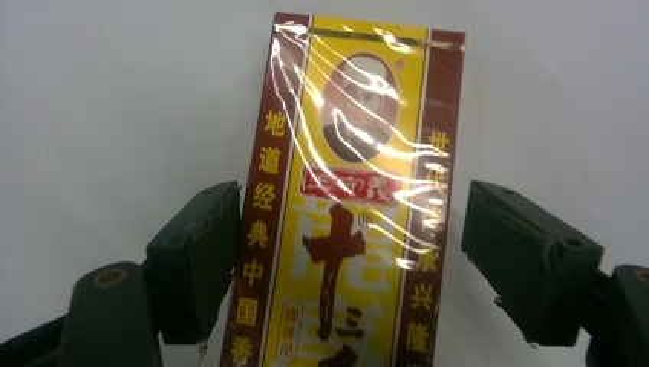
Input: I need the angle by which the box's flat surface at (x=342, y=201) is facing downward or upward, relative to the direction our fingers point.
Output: 23 degrees up.
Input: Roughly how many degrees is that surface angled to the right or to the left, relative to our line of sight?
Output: 0 degrees.
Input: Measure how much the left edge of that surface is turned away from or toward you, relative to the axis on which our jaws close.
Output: 3 degrees away.
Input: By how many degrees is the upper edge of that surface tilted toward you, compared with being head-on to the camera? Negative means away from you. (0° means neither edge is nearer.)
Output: -2
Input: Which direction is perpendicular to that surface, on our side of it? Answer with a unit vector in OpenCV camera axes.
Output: (-0.04, -0.09, -1.00)
